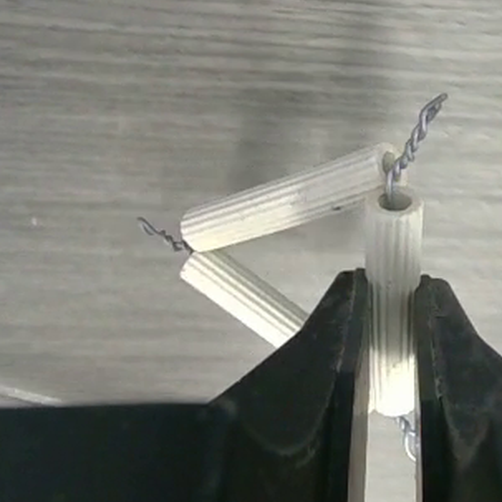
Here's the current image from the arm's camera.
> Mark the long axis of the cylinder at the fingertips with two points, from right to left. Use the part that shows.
(399, 165) and (183, 239)
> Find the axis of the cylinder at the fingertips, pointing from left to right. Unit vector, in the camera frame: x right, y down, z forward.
(0.66, -0.20, -0.72)
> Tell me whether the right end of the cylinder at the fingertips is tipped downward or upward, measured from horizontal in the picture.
Upward
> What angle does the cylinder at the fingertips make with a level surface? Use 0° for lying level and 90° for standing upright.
29°
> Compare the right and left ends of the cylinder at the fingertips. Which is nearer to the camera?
The right end
